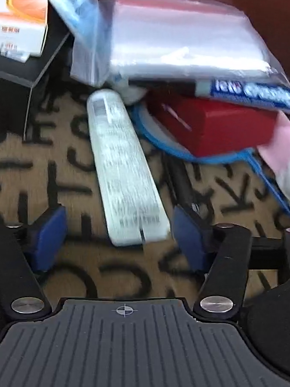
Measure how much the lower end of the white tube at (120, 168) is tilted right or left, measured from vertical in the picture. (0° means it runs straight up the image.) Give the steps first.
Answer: Ends: lower (140, 247); upper (101, 89)
Result: 14 degrees right
